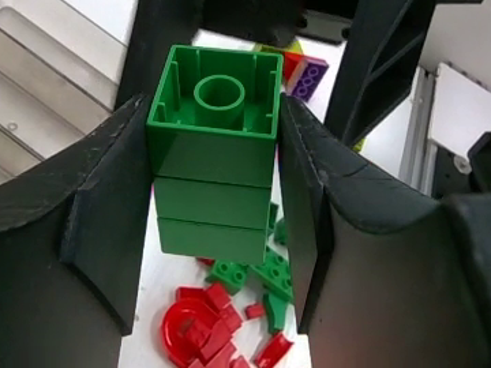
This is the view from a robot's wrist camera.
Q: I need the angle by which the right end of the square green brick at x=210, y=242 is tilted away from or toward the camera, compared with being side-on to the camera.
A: 0 degrees
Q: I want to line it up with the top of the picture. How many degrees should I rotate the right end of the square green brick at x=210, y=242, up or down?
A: Turn it 7 degrees up
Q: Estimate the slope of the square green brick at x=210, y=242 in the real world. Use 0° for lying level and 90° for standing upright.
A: 18 degrees
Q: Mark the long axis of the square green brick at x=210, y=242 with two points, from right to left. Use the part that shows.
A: x=265, y=248 and x=156, y=235
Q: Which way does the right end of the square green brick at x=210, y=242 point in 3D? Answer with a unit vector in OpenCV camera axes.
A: (0.99, 0.11, 0.06)
